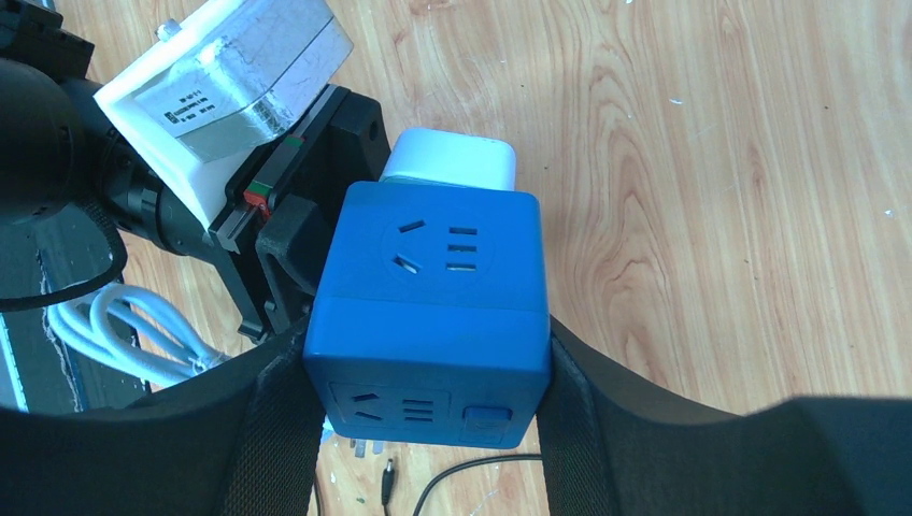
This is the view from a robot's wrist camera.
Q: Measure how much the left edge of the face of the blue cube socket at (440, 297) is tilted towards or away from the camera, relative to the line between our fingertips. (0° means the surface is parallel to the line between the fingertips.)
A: 4 deg towards the camera.
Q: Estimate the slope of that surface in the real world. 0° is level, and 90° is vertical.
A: 40 deg.
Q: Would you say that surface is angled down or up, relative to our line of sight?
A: Up.
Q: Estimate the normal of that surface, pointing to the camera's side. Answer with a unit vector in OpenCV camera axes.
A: (0.07, -0.52, -0.85)
